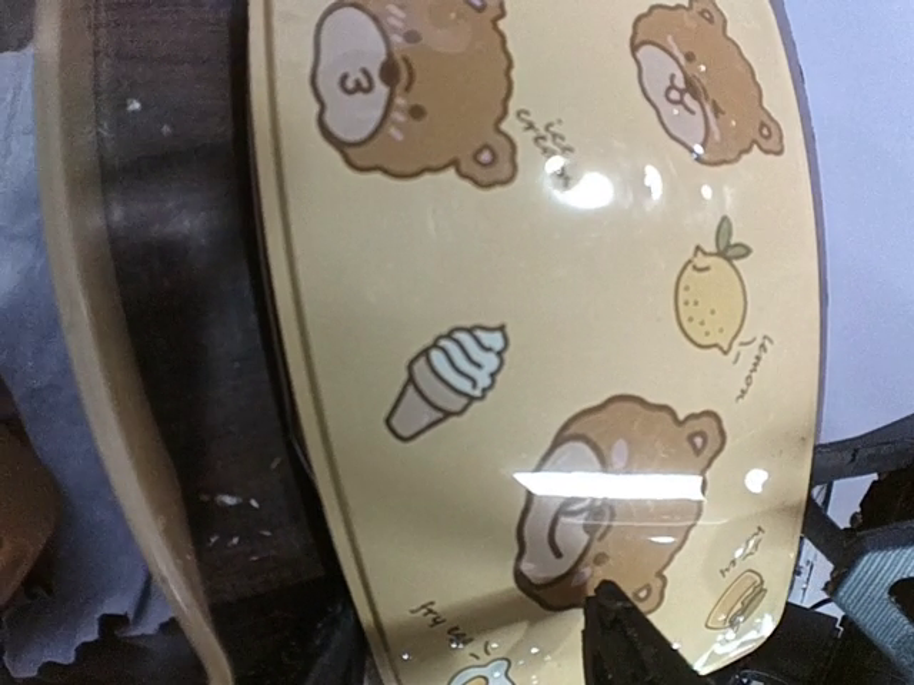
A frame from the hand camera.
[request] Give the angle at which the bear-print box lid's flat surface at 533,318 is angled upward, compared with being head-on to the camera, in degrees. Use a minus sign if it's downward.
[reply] -5
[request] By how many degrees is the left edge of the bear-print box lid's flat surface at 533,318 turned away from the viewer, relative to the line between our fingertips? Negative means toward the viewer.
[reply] -15
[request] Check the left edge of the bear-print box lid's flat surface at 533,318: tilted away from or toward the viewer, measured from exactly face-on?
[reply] Toward the viewer
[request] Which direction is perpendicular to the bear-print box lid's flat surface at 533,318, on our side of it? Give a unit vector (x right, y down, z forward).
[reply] (0.22, 0.13, -0.97)
